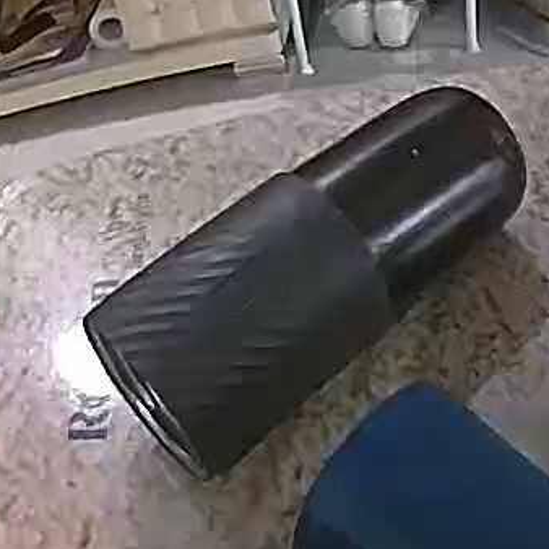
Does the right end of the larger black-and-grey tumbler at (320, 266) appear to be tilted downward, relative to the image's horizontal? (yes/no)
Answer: no
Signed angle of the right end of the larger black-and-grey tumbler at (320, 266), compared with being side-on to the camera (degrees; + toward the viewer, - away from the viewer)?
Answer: -24
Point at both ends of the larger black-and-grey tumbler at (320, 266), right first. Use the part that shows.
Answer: (513, 126) and (138, 420)
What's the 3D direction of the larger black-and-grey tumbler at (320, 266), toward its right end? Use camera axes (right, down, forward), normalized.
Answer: (0.75, -0.57, 0.34)
